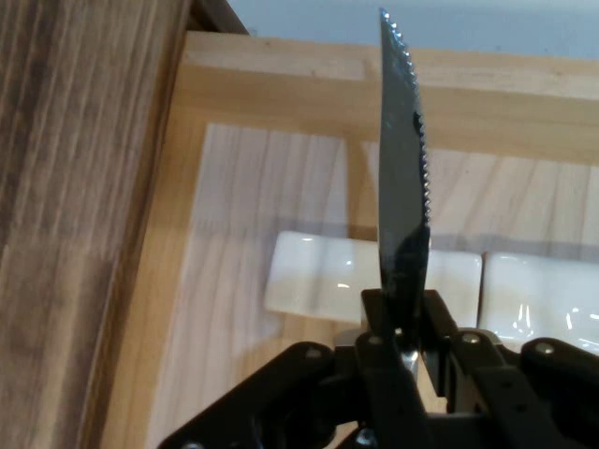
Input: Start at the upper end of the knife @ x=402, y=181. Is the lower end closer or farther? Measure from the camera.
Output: farther
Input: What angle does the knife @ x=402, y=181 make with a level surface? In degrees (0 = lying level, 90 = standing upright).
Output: 23°
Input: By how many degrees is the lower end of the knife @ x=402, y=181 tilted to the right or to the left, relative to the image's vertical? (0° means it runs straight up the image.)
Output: 2° right
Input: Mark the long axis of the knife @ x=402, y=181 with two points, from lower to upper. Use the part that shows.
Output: x=408, y=346 and x=397, y=8
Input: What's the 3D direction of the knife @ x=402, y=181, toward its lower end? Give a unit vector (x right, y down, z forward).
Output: x=0.07, y=0.97, z=0.22
